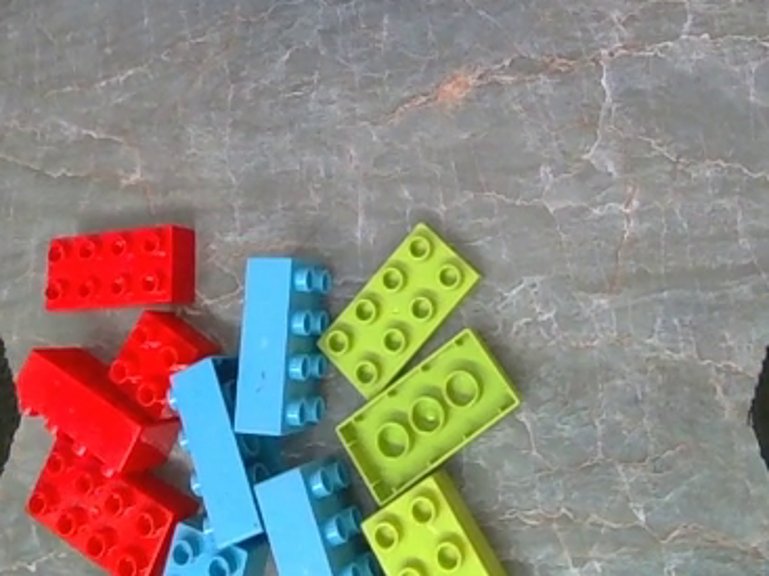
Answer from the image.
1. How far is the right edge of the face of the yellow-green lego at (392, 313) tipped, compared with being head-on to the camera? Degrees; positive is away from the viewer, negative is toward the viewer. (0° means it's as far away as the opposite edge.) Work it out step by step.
Normal (right, down, forward): (-0.31, -0.07, -0.95)
Result: -17
